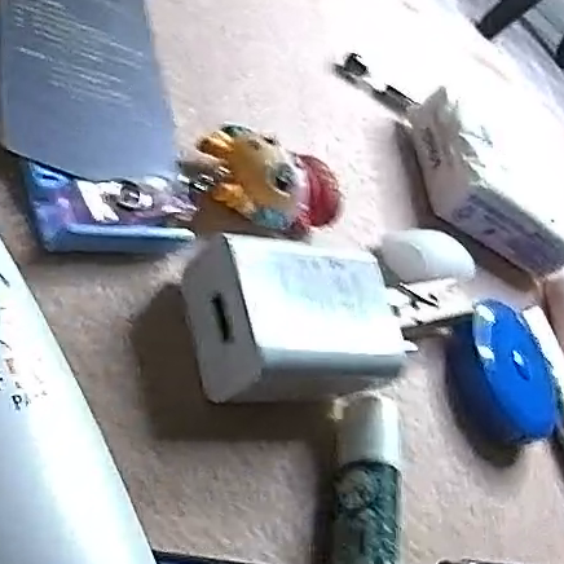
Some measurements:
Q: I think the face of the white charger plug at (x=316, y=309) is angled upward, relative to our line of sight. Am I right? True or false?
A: true
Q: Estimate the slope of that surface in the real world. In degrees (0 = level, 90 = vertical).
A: 5°
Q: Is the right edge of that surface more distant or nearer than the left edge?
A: more distant
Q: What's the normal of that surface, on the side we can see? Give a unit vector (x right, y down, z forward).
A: x=0.60, y=-0.44, z=-0.67
